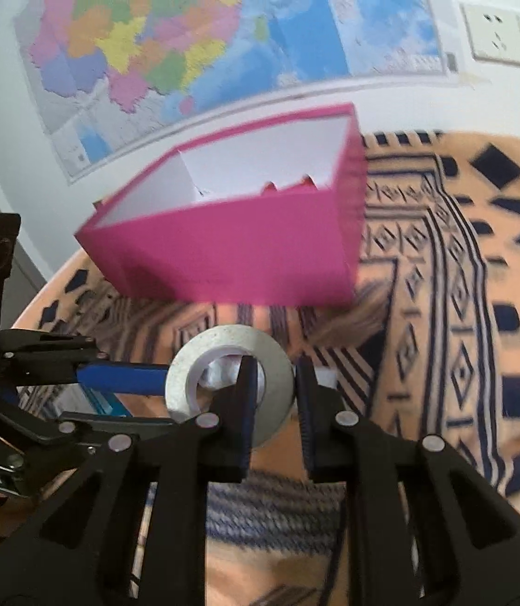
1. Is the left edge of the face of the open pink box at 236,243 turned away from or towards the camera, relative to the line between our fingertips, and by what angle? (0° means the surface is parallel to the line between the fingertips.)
17° away
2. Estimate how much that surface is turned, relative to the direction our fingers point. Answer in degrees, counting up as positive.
-36
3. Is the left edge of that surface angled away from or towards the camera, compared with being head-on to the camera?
away
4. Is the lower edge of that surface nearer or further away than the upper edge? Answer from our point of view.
further away
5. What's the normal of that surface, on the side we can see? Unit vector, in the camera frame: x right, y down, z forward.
(-0.32, 0.77, -0.56)
